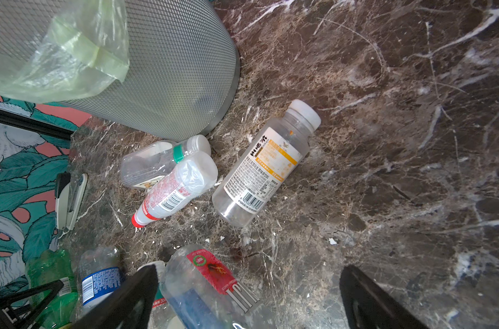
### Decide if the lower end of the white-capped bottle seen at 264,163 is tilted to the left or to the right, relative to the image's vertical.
left

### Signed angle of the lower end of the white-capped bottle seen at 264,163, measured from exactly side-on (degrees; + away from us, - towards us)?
4

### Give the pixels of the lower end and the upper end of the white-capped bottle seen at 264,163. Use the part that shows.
222,217 and 309,106

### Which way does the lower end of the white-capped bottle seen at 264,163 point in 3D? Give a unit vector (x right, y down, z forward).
x=-0.63, y=0.77, z=0.12

